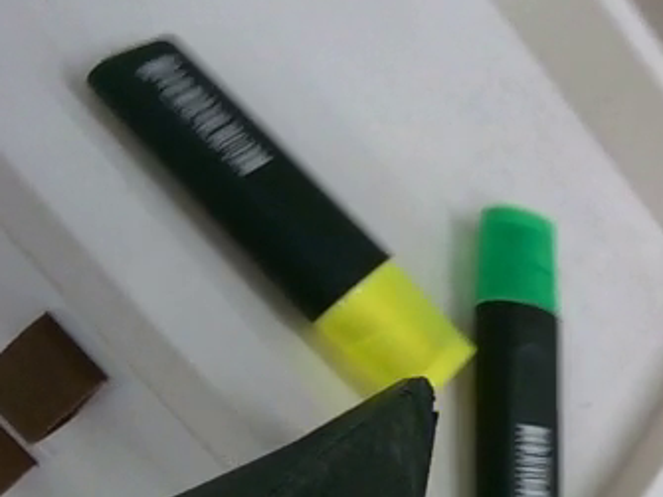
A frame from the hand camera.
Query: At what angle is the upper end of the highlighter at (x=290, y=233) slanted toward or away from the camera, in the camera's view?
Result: away by 8 degrees
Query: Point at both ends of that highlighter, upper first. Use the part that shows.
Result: (x=123, y=48) and (x=433, y=391)
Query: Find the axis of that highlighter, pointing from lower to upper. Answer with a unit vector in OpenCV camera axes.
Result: x=-0.64, y=-0.76, z=0.08
